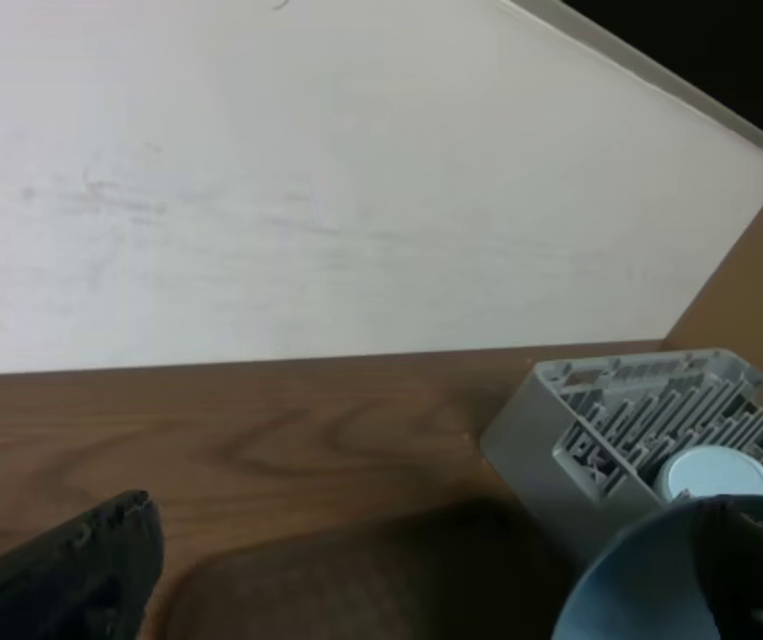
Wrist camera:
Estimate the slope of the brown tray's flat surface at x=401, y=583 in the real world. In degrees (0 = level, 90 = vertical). 1 degree.
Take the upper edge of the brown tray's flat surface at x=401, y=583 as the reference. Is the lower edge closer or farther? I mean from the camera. Closer.
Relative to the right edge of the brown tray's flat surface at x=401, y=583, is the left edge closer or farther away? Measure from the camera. Closer.
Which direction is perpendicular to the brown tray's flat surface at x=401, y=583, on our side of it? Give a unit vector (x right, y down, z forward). [0.37, -0.80, -0.47]
